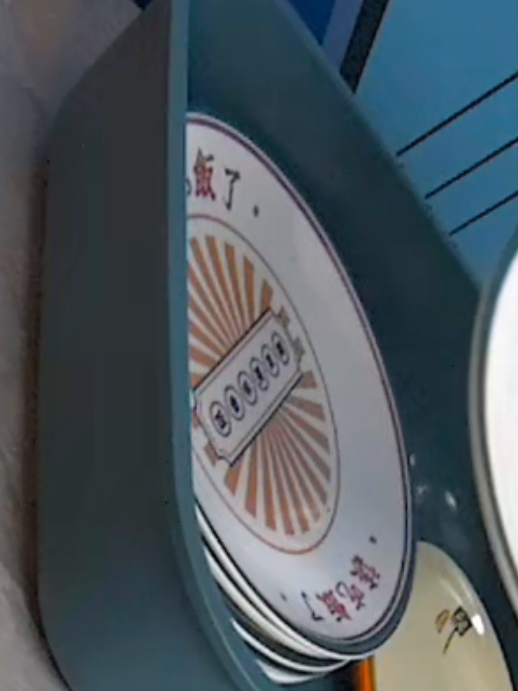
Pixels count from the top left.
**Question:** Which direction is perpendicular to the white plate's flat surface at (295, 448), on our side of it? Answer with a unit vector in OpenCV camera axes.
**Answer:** [0.74, -0.43, -0.52]

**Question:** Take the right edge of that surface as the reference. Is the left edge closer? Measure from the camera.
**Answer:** yes

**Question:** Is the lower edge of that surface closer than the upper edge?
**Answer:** yes

